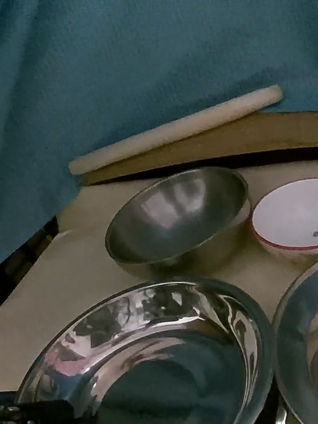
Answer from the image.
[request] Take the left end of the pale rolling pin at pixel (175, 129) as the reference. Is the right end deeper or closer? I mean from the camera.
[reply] Closer
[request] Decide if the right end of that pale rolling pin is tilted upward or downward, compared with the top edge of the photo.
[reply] Upward
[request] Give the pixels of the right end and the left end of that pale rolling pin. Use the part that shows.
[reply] (284, 96) and (71, 174)
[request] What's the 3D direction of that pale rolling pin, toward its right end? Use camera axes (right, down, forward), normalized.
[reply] x=0.87, y=-0.28, z=-0.42
